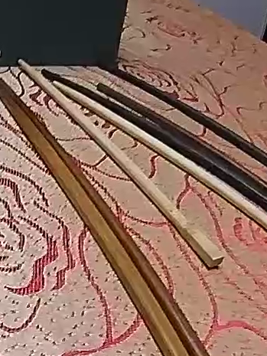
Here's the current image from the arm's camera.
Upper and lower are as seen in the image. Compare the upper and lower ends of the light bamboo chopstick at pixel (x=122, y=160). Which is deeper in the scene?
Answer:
upper
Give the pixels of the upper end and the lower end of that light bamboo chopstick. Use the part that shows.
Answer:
(x=17, y=62) and (x=217, y=266)
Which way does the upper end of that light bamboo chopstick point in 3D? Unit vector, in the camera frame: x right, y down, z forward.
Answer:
(-0.57, -0.59, 0.57)
